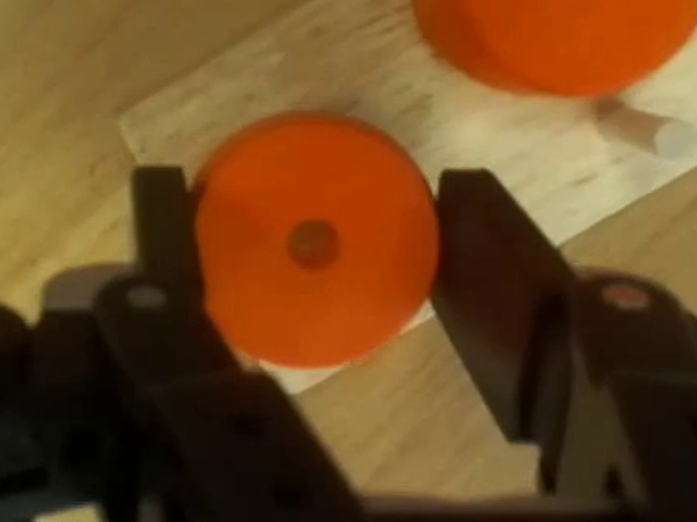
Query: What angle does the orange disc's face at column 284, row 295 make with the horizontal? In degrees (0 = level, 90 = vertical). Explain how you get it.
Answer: Normal (right, down, forward): x=0.15, y=0.12, z=-0.98
Up: x=0.21, y=0.24, z=-0.95
Result: 8°
